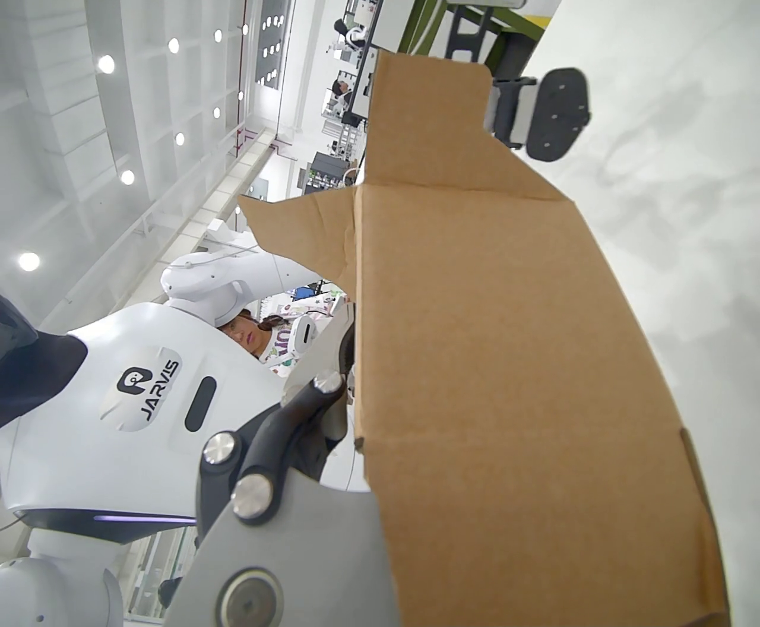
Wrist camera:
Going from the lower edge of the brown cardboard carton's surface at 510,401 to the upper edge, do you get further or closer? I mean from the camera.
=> Further
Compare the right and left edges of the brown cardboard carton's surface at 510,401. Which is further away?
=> The right edge
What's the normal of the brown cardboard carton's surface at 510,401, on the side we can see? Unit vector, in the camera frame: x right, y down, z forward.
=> x=0.09, y=-0.48, z=-0.87
